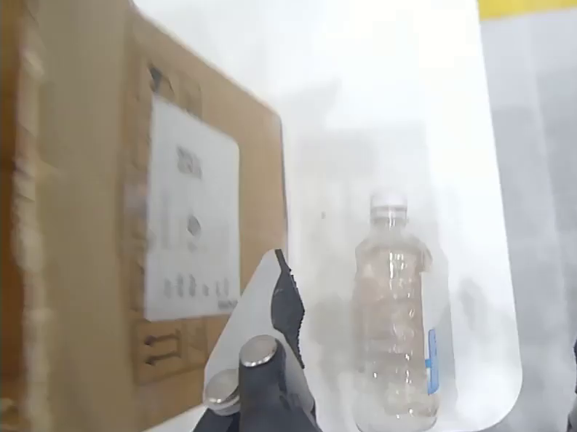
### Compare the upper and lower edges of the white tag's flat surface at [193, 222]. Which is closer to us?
lower

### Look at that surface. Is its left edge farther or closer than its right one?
closer

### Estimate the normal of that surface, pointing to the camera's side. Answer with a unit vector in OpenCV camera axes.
x=0.90, y=-0.09, z=-0.43

